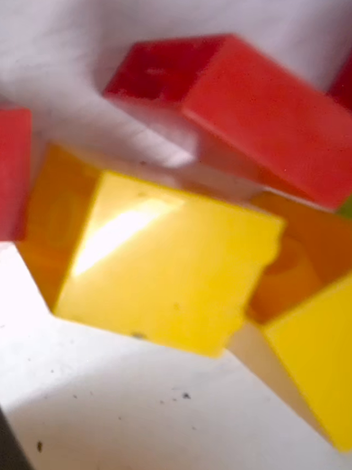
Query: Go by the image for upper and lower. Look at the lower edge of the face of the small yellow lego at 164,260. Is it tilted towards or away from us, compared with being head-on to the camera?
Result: Away from us
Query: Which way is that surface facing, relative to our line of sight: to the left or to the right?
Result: To the right
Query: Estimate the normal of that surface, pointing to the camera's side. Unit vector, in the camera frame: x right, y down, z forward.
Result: x=0.54, y=0.37, z=-0.75
